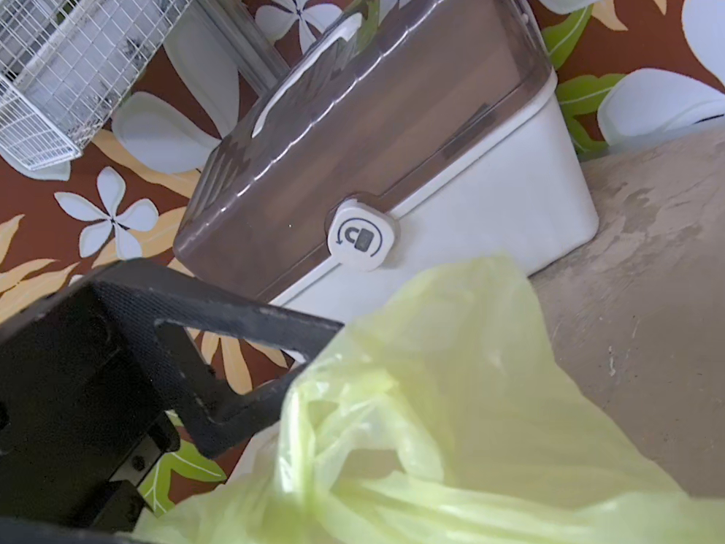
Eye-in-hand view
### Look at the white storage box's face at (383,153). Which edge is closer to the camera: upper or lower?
The upper edge.

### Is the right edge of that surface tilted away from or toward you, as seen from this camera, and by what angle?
3 deg toward me.

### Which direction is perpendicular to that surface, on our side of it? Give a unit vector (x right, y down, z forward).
[-0.08, 0.54, -0.84]

